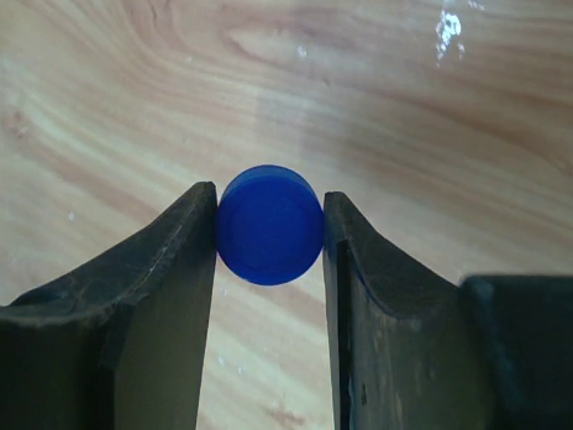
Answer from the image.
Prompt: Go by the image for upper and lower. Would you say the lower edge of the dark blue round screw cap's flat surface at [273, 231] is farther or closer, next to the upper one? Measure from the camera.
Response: farther

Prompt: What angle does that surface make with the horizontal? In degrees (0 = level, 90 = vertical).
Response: 38°

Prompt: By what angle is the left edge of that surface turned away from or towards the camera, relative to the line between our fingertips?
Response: 0°

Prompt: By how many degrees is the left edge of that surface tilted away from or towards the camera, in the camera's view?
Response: 3° away from the camera

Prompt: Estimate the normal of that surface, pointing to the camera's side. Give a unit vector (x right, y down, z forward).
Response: (-0.02, 0.21, -0.98)

